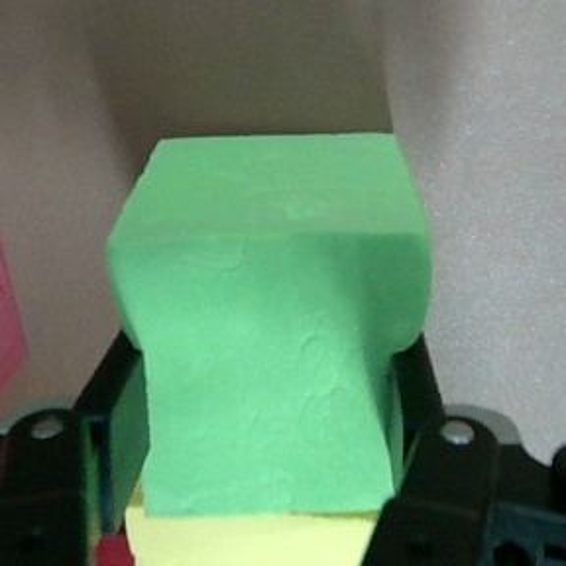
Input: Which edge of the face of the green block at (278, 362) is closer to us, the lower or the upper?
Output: The upper edge
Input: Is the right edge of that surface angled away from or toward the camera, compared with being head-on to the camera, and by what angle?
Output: 0°
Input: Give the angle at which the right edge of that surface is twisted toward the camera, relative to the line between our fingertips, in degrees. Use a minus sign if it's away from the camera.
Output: -2
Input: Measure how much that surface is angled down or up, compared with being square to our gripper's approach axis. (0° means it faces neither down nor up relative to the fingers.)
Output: 9° down
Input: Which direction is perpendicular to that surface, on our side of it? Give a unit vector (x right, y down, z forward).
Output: (0.00, 0.46, -0.89)
